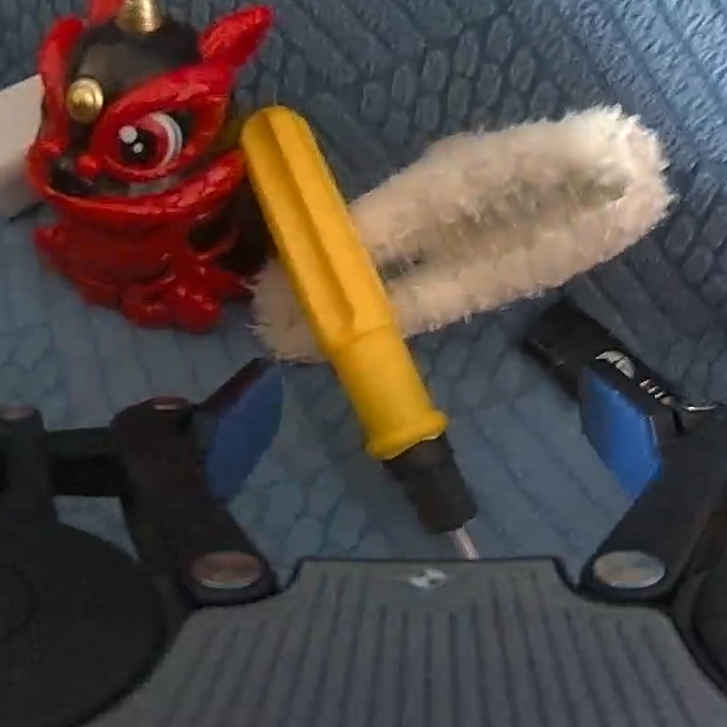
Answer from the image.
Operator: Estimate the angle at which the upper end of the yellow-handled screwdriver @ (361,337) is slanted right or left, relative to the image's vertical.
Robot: 24 deg left
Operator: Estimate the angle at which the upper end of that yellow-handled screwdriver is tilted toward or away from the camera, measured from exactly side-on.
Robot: 8 deg away
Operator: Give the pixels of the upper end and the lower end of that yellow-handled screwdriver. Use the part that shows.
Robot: (263,108) and (468,560)
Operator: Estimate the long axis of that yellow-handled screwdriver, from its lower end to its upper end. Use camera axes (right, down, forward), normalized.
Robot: [-0.41, -0.91, 0.08]
